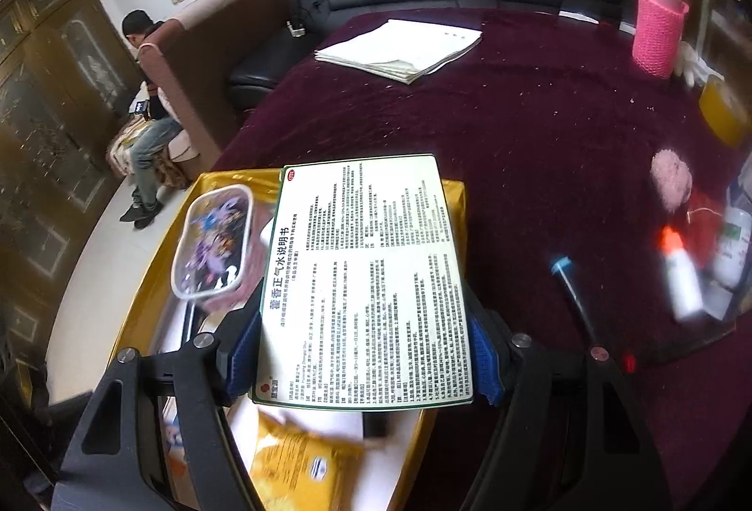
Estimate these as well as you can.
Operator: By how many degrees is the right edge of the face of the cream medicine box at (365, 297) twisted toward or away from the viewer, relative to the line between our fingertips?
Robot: 4° toward the viewer.
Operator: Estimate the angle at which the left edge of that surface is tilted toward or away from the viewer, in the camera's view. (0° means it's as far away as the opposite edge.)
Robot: 3° away from the viewer.
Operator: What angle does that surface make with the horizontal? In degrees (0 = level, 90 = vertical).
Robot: 11°.
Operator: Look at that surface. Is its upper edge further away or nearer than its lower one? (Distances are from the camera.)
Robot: Further away.
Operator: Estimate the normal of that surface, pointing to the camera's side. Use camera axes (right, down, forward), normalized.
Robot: [-0.02, -0.42, -0.91]
